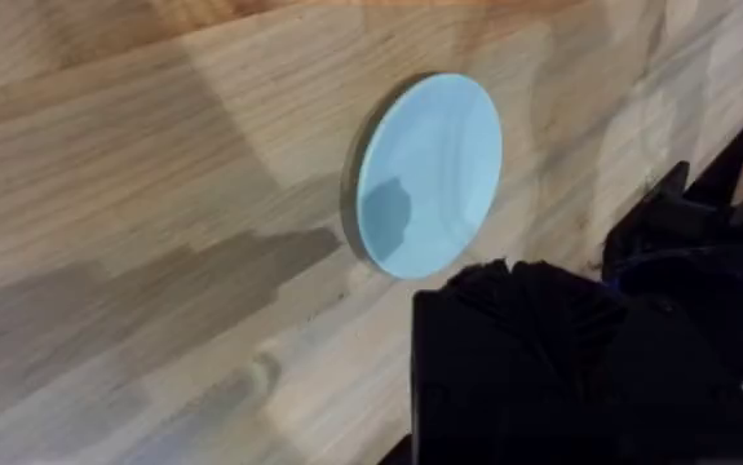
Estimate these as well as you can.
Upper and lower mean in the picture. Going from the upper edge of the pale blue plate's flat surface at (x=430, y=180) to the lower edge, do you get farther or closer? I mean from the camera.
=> farther
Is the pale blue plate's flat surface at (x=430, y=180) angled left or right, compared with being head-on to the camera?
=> right
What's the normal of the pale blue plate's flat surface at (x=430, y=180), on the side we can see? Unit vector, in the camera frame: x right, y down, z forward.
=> x=0.64, y=0.33, z=-0.70
